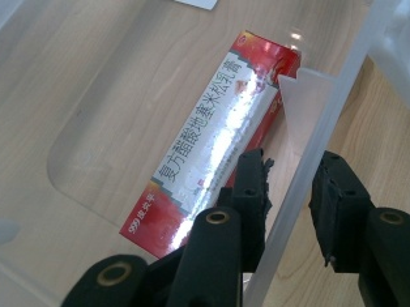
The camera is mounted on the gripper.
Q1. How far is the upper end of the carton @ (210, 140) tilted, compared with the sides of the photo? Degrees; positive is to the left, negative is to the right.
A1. -32

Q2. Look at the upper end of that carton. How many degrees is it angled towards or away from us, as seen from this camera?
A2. Away by 7°

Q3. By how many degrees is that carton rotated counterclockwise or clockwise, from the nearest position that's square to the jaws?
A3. CW by 33°

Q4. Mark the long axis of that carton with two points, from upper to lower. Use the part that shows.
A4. (275, 36) and (143, 249)

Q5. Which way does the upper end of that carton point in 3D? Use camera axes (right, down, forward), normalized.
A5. [0.52, -0.85, 0.06]

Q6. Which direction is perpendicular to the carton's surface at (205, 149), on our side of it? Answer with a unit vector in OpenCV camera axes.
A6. [-0.29, -0.24, -0.93]

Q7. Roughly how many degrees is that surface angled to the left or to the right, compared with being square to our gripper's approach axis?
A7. Left by 7°

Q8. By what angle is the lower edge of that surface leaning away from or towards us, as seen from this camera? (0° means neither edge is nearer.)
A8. Towards by 15°

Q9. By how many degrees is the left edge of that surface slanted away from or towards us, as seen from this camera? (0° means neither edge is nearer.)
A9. Away by 17°

